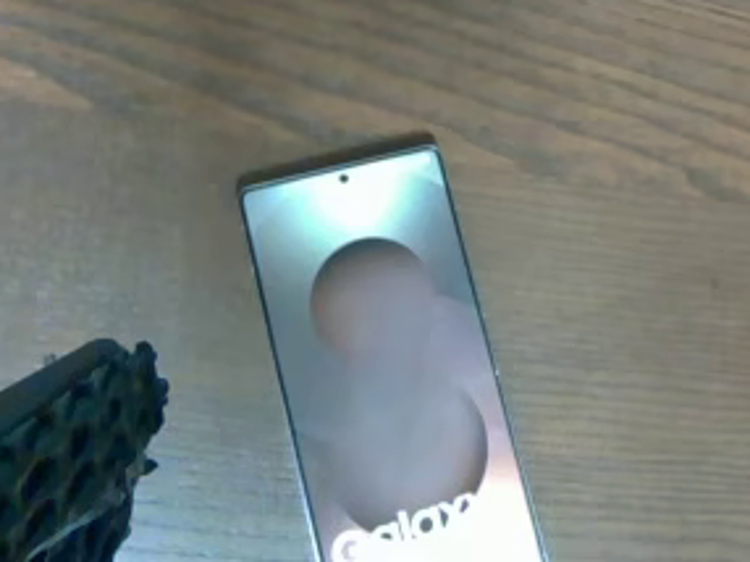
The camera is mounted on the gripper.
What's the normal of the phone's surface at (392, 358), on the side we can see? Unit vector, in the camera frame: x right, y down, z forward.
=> [0.16, -0.01, -0.99]
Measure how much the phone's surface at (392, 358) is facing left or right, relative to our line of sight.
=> 10° right
